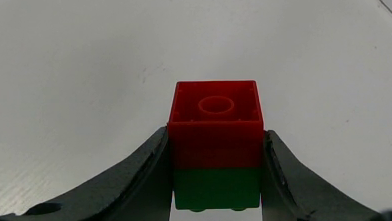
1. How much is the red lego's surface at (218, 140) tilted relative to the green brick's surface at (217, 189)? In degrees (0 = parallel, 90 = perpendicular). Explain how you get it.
Normal (right, down, forward): (-0.04, 0.50, -0.86)
Other normal: (-0.06, 0.52, -0.85)
Result: 2°
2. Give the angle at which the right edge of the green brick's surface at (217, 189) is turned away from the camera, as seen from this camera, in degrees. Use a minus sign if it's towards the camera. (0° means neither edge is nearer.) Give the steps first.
Normal (right, down, forward): (-0.06, 0.52, -0.85)
Result: -1
